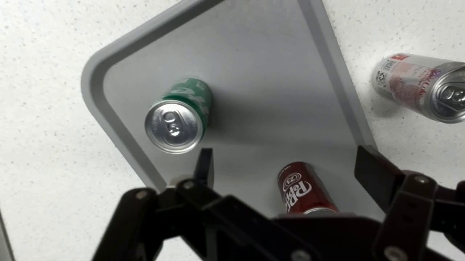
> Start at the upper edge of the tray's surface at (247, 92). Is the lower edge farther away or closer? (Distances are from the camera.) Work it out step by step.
Normal (right, down, forward): [0.00, 0.36, -0.93]
Result: Farther away
